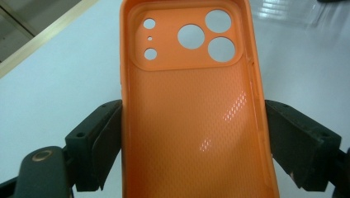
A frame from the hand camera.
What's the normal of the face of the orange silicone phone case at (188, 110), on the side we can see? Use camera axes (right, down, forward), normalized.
(0.00, -0.19, -0.98)
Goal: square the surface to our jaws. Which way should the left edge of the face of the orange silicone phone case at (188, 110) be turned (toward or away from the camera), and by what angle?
0°
